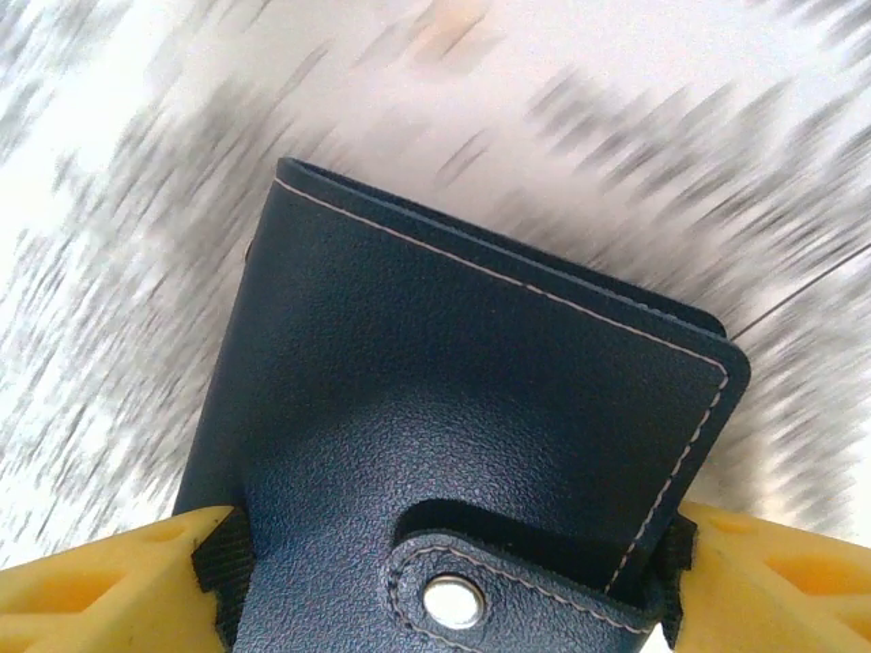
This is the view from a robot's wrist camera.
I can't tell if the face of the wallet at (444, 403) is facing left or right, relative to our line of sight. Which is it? left
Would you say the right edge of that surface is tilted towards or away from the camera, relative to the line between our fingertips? towards
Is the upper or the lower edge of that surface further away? lower
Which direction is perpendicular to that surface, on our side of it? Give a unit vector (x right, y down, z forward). (-0.18, 0.18, -0.97)
